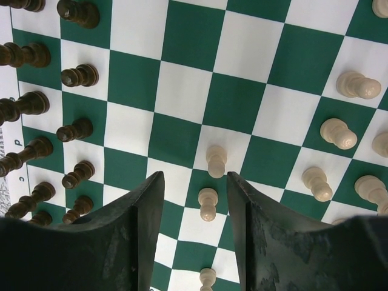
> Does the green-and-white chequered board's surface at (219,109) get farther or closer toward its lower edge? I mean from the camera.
farther
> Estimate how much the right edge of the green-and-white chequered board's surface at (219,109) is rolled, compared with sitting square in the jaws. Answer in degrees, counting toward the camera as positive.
8
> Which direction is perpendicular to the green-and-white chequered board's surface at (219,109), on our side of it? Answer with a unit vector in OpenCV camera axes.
x=-0.15, y=0.35, z=-0.92
